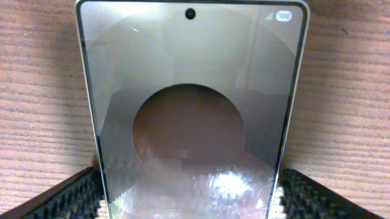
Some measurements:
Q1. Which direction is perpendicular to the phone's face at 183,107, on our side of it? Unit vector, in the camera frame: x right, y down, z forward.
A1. [-0.02, 0.33, -0.94]

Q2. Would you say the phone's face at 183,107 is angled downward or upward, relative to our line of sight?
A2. down

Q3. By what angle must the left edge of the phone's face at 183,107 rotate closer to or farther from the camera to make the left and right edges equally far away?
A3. turn it closer to the camera by 4°

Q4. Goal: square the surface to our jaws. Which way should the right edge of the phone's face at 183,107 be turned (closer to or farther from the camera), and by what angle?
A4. 0°

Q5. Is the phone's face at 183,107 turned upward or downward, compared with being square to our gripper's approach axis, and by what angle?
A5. up by 7°

